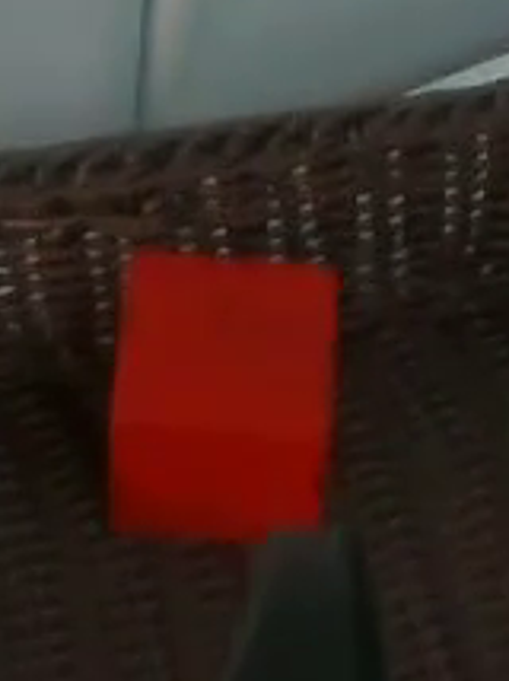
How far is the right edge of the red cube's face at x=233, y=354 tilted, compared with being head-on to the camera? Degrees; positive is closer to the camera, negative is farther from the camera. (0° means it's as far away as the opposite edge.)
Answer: -3
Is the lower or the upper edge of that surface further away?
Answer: upper
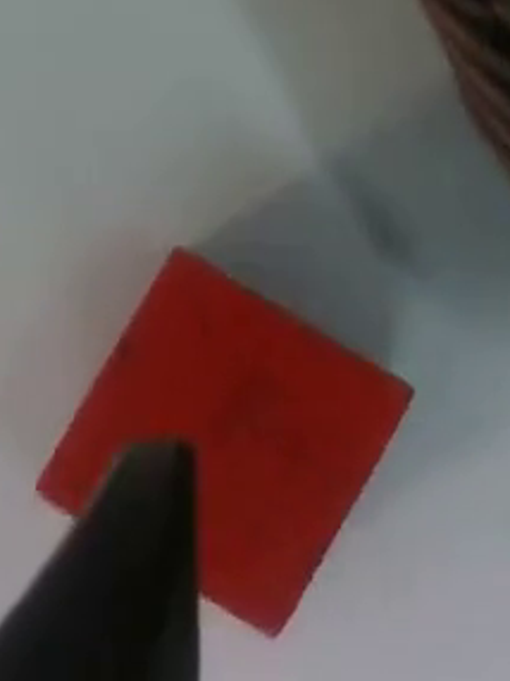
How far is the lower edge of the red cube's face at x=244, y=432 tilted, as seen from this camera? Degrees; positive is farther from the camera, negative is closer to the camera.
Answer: 6
